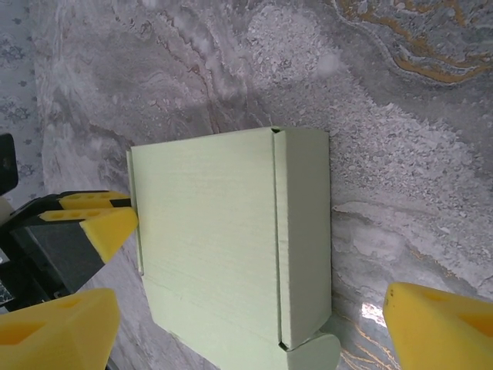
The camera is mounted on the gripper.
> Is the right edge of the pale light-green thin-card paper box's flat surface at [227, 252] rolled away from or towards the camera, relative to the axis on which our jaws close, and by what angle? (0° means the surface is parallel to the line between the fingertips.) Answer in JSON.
{"direction": "towards", "degrees": 44}
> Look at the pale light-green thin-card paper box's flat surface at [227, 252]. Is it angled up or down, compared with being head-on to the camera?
Down.
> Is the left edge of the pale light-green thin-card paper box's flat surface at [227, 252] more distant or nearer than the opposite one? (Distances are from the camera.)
More distant.
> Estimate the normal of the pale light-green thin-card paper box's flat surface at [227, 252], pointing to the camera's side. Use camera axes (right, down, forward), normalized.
[-0.70, 0.12, -0.70]
